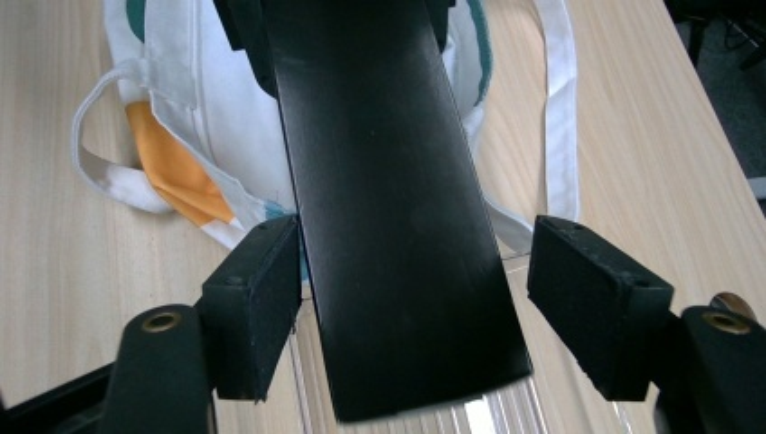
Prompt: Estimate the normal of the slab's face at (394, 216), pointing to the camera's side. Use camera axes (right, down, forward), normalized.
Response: [0.05, -0.24, -0.97]

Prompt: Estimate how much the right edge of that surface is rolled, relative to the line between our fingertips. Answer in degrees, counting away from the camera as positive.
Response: 2

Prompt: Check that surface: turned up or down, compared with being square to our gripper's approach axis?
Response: up

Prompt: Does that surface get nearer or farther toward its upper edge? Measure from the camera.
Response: farther

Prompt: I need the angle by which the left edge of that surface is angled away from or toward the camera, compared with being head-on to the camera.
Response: toward by 5 degrees

